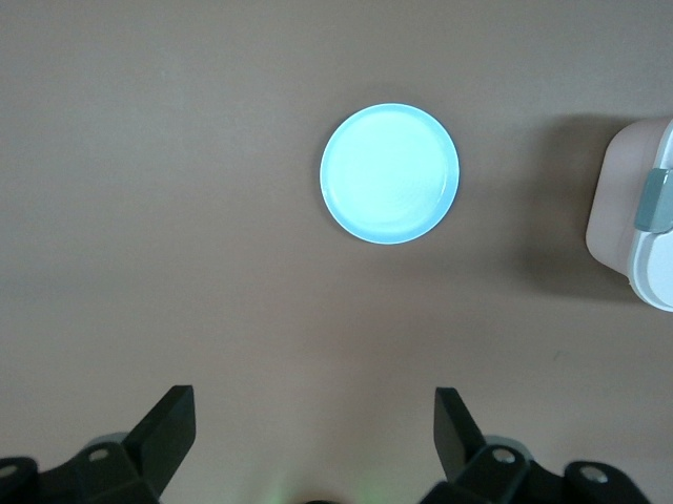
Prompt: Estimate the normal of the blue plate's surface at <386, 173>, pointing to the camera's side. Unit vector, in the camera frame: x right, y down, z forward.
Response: [-0.02, 0.24, -0.97]

